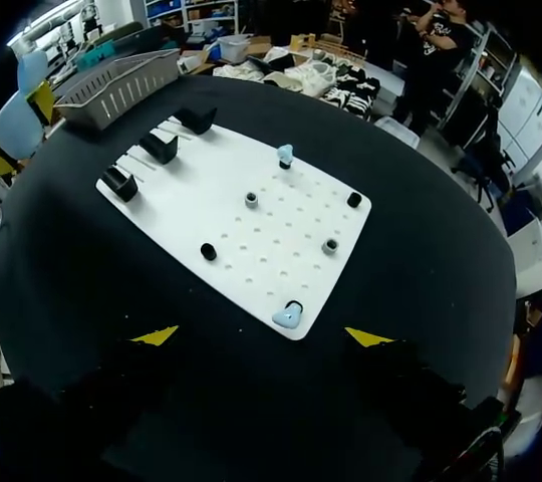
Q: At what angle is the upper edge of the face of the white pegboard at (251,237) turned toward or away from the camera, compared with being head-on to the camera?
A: away by 25°
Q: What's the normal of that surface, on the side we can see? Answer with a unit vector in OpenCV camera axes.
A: [0.06, -0.40, -0.91]
